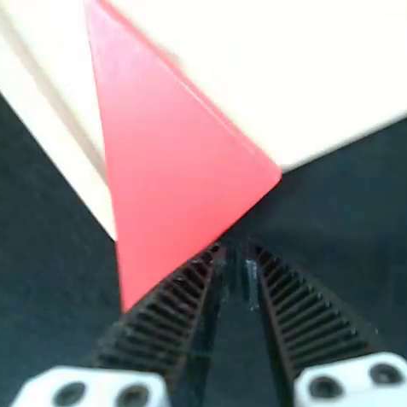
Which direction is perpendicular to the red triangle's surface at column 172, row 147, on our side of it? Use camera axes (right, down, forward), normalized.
x=-0.09, y=0.45, z=-0.89
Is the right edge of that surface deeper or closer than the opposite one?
Closer.
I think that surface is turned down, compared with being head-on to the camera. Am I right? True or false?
True.
